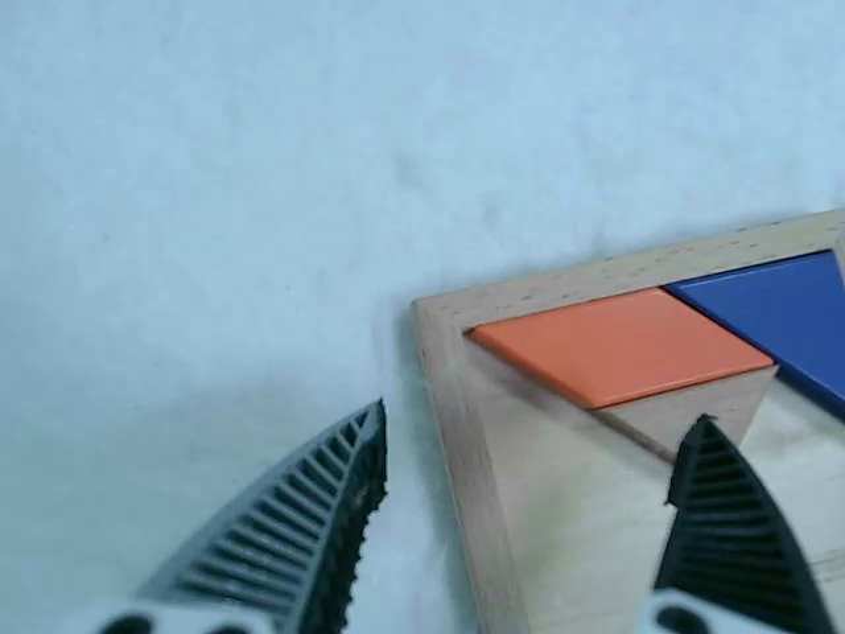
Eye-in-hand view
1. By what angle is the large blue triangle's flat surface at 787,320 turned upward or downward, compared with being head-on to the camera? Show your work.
Normal (right, down, forward): x=0.10, y=-0.14, z=-0.98
Result: 10 degrees upward.
